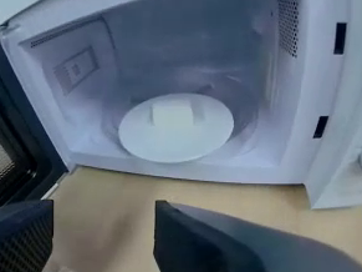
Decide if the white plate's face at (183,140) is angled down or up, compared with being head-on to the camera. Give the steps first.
Normal (right, down, forward): x=-0.05, y=-0.61, z=-0.79
Result: Up.
